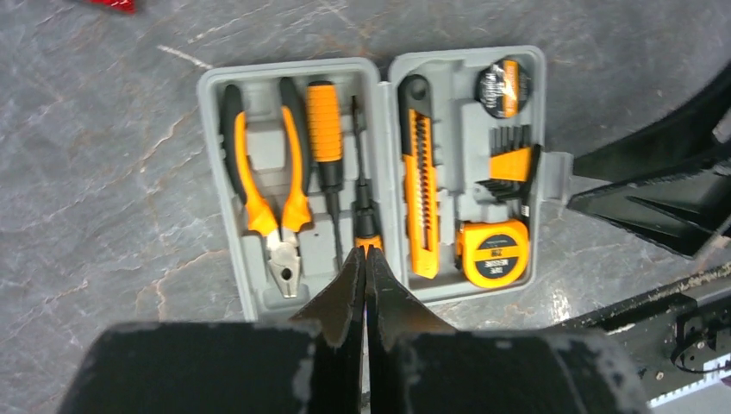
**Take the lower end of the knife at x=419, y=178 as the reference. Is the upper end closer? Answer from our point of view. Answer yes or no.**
Yes

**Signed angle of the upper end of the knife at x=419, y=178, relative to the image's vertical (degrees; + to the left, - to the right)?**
4

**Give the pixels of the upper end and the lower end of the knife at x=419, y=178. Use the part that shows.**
x=412, y=74 and x=426, y=278

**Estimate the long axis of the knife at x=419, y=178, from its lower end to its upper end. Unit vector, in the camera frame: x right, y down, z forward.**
(-0.11, -0.96, -0.26)

